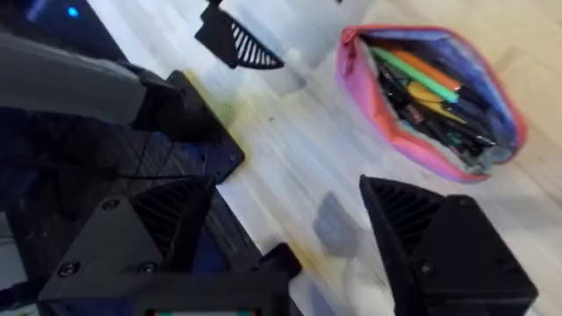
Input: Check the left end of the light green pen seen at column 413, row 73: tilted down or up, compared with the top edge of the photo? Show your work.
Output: Ends: left column 372, row 47; right column 457, row 100
Result: Up
